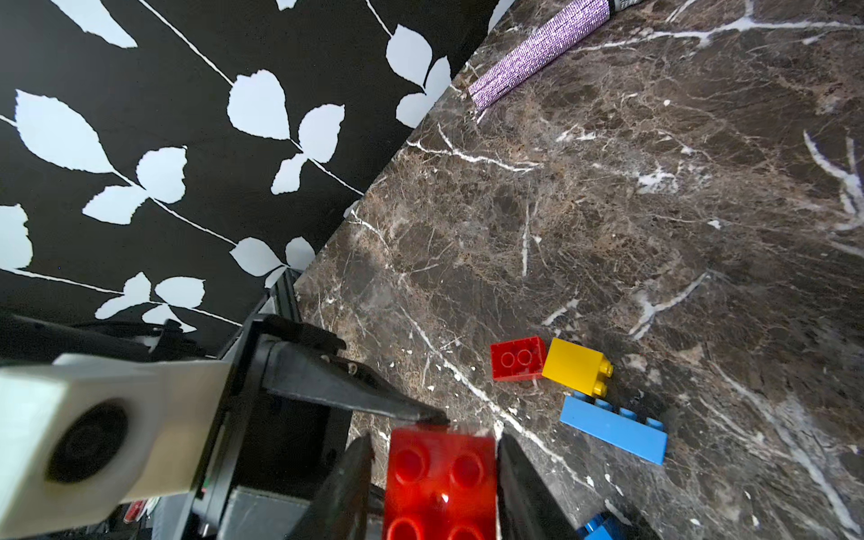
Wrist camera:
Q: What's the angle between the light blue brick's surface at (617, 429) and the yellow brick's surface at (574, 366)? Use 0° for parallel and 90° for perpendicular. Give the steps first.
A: Normal (right, down, forward): x=-0.57, y=-0.38, z=-0.73
Other normal: x=-0.56, y=-0.38, z=-0.73
Result: 1 degree.
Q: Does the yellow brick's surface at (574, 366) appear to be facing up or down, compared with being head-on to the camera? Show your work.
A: Normal (right, down, forward): x=-0.56, y=-0.38, z=-0.73
Result: Up.
